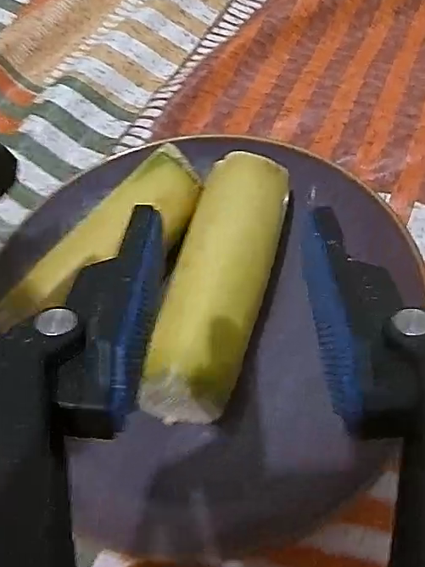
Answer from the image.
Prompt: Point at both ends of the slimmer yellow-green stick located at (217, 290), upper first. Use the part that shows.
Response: (260, 155) and (171, 423)

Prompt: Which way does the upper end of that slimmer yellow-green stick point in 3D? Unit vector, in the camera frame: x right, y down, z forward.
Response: [0.29, -0.89, 0.36]

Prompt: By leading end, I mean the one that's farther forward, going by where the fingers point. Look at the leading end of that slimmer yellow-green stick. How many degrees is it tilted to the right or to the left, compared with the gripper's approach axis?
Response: right by 19°

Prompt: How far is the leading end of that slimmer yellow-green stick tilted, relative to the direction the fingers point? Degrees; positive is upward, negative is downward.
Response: 32

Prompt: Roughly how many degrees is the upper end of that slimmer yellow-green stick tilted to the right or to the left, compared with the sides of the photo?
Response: right by 18°

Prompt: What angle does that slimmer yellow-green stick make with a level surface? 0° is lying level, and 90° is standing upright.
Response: 3°

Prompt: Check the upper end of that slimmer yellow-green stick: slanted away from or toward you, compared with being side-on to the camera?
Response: away

